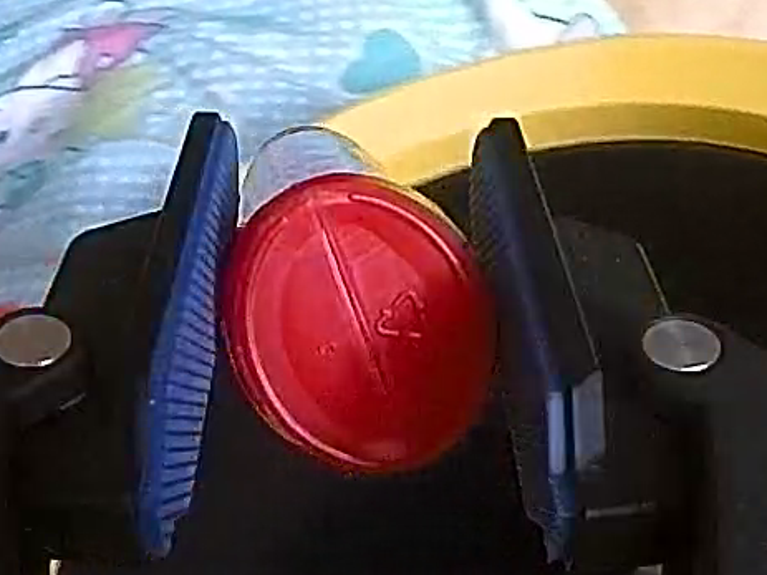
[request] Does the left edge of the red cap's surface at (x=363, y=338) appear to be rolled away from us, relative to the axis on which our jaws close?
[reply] no
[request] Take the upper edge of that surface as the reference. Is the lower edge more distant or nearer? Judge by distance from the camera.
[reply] more distant
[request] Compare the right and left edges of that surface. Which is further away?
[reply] right
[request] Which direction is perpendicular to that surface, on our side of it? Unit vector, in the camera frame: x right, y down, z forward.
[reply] (0.20, 0.14, -0.97)
